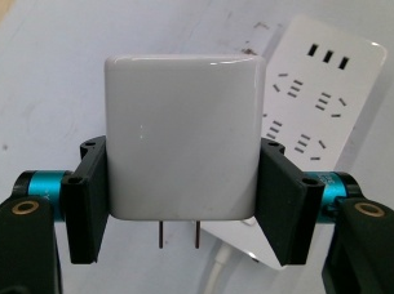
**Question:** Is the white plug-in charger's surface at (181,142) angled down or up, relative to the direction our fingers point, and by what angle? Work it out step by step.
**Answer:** Normal (right, down, forward): (0.12, 0.18, -0.98)
Fingers: (-0.14, -0.27, 0.95)
Result: Up by 6°

